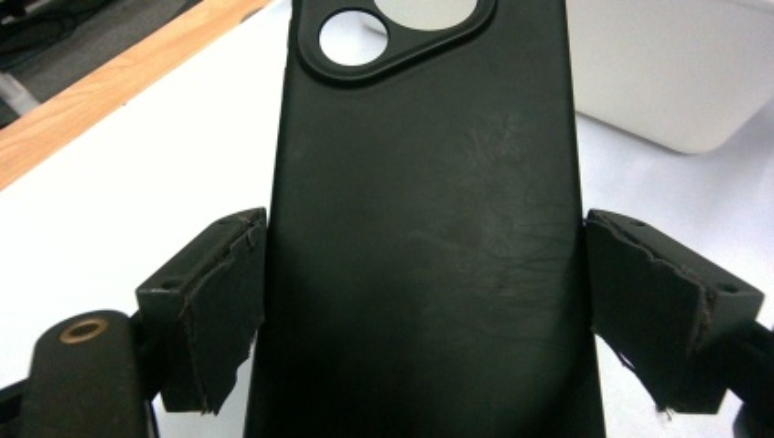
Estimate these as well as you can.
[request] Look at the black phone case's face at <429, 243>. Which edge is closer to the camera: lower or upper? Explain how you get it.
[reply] Normal (right, down, forward): (-0.04, -0.20, -0.98)
Result: Lower.
